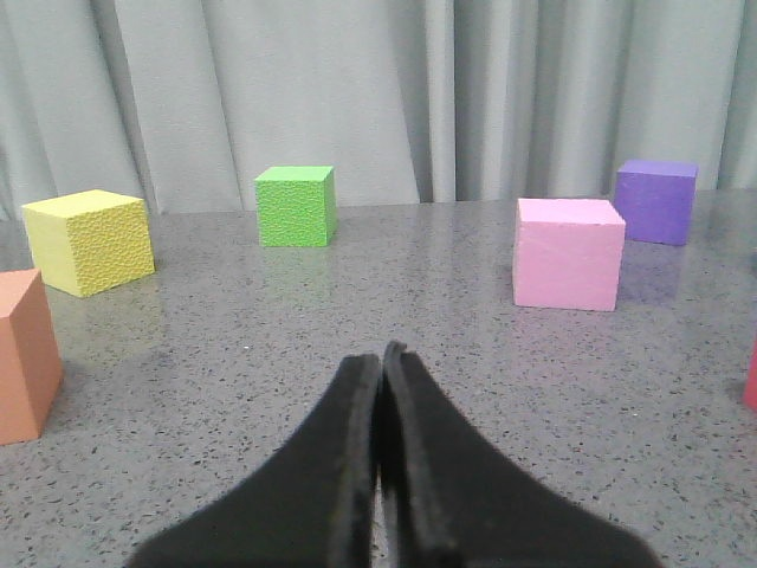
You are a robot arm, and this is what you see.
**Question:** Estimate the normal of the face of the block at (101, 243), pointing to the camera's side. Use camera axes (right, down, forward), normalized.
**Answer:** (0.81, 0.20, -0.55)

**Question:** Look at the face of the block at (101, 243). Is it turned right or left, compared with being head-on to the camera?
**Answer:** Right

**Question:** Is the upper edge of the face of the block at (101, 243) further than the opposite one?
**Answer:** No

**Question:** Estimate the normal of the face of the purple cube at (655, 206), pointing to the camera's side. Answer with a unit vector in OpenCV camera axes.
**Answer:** (-0.50, 0.34, -0.80)

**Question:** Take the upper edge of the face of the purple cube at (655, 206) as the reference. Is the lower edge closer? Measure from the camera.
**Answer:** No

